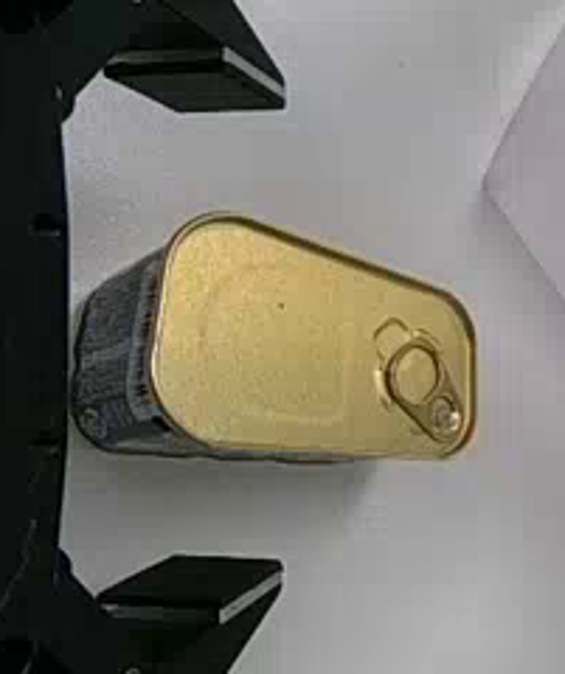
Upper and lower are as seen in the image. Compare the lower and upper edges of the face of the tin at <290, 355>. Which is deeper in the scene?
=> Upper
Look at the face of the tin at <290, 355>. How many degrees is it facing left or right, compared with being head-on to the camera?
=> Right by 34 deg
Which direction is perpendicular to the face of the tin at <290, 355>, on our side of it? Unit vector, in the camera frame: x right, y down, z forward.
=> [0.54, -0.18, -0.82]
